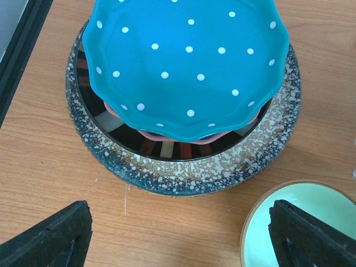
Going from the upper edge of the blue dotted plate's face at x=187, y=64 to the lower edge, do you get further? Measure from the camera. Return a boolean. False
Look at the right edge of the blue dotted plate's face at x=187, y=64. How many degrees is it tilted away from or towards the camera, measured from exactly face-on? 3 degrees away
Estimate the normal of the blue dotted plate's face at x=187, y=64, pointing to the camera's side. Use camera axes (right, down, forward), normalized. (0.01, -0.21, -0.98)
